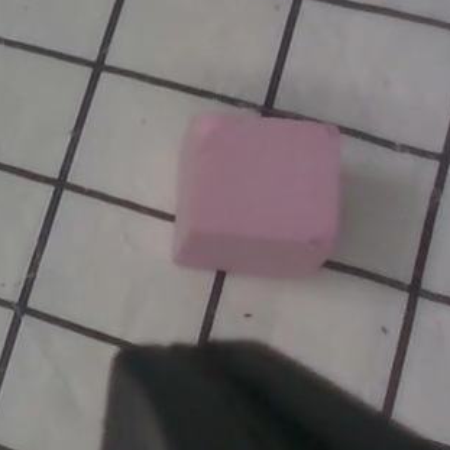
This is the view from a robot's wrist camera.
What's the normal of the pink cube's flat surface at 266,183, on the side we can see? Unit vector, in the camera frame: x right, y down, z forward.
x=0.14, y=-0.28, z=-0.95

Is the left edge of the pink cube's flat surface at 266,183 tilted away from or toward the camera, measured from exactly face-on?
Toward the camera.

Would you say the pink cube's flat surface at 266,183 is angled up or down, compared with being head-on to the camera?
Up.

